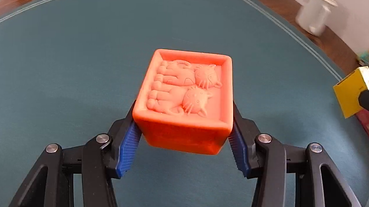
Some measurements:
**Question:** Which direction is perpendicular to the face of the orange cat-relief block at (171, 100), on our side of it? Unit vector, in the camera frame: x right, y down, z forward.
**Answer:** x=0.01, y=-0.51, z=-0.86

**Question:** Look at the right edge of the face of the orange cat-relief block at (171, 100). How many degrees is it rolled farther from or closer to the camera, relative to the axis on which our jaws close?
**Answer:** 0 degrees

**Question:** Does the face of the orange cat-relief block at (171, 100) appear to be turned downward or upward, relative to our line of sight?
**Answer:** upward

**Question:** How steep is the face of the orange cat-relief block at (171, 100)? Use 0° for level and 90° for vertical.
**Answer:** 6 degrees

